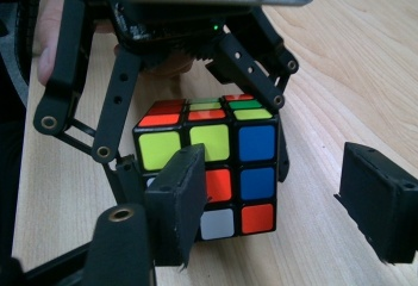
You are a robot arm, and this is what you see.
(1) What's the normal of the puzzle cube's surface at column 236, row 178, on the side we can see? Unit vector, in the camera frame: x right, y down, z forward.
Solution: [-0.06, 0.23, -0.97]
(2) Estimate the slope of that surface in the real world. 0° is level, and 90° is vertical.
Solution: 47°
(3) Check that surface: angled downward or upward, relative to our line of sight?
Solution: Down
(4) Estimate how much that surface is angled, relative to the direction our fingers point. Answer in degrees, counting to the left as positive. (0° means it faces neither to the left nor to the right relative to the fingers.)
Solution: -5
